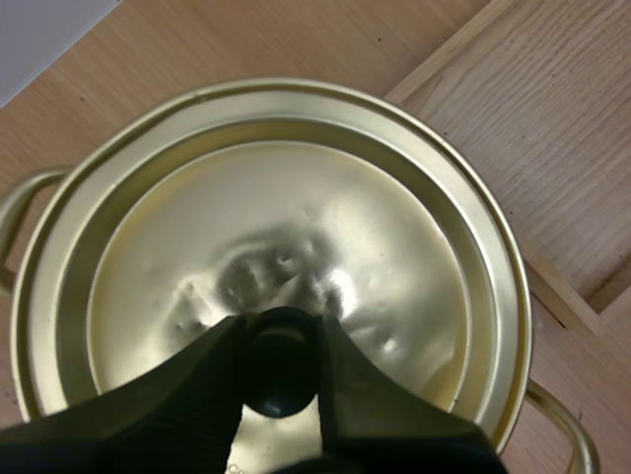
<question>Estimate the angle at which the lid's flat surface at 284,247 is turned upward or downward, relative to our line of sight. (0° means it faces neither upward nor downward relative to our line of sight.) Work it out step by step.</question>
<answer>Normal (right, down, forward): (0.03, 0.04, -1.00)
Result: 4 degrees downward</answer>
